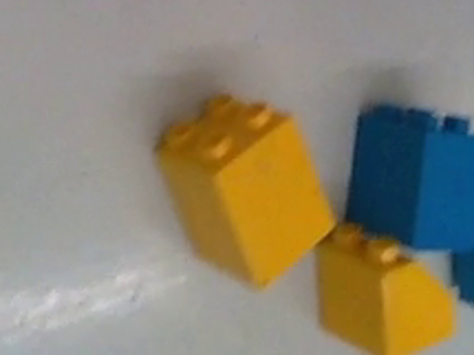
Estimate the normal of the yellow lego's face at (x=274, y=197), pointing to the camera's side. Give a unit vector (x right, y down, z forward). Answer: (0.59, 0.22, -0.77)
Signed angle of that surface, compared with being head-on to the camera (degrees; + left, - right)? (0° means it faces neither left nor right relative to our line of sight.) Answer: -40
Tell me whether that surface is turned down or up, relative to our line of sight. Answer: down
